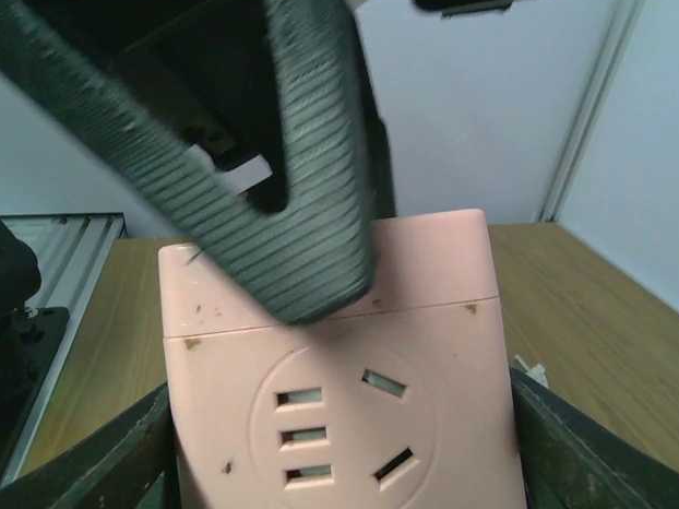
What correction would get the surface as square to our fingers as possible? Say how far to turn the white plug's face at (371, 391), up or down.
turn it down by 28°
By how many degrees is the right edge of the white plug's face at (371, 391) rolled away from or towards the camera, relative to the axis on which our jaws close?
away by 2°
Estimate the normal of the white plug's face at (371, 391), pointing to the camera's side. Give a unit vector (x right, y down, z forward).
[0.01, -0.02, -1.00]
